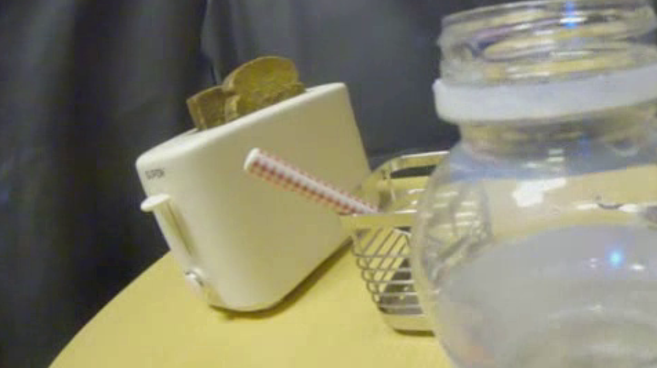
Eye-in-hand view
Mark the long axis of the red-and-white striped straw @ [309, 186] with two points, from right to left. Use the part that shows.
[374, 216] and [247, 156]
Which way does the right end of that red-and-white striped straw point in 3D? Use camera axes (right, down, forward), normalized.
[0.86, 0.44, 0.27]
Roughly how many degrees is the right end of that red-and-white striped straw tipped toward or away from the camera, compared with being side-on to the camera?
Away by 14°.
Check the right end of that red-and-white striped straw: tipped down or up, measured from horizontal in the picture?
Down.
